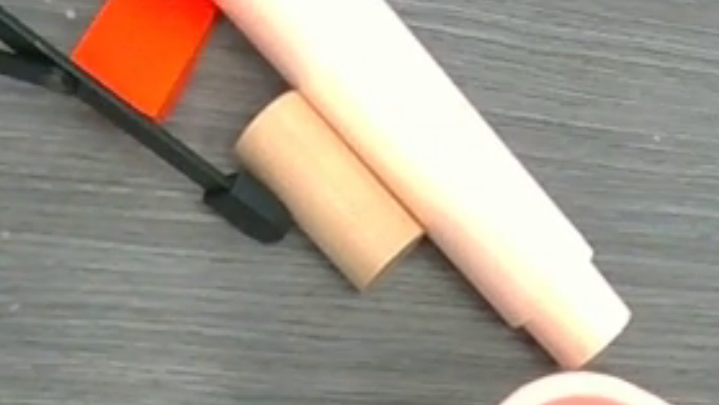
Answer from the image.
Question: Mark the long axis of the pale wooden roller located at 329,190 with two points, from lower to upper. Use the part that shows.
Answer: 392,265 and 262,110

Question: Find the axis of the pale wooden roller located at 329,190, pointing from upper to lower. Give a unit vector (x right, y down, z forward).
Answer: (0.65, 0.74, -0.15)

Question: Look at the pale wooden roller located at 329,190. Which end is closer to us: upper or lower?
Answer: Lower

